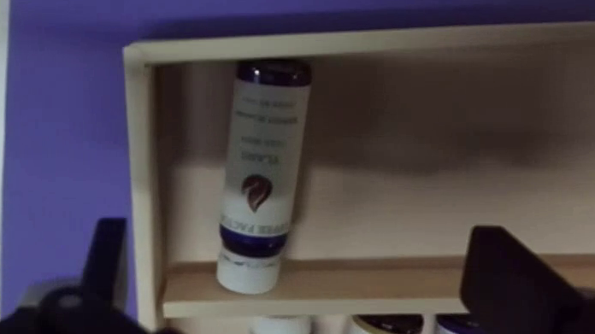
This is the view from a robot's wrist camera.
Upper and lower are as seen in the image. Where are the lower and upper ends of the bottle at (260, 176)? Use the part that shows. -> (246, 293) and (274, 57)
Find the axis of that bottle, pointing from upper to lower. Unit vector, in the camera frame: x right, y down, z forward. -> x=-0.13, y=0.95, z=0.29
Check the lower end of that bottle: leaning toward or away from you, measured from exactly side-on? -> Away.
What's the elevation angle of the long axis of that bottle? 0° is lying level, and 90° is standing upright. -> 3°.
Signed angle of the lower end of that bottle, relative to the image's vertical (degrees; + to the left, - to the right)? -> 7
